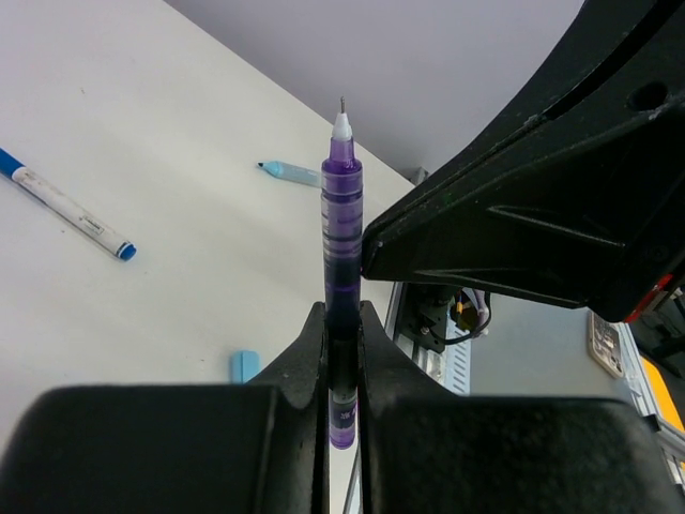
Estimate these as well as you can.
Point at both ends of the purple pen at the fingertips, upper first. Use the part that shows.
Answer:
(343,99) and (343,448)
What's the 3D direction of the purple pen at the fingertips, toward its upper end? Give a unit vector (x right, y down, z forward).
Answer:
x=0.00, y=-0.88, z=-0.48
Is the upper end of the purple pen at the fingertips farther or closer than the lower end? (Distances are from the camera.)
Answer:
Closer.
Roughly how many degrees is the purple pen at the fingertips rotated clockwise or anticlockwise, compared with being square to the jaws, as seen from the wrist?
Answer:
Clockwise by 1°.
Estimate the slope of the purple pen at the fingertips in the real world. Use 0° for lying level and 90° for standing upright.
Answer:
54°.
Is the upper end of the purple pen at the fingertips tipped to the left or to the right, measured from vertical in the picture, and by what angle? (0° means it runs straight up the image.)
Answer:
0°.
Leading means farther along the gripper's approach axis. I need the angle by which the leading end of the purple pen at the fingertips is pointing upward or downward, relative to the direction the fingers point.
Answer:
Up by 69°.
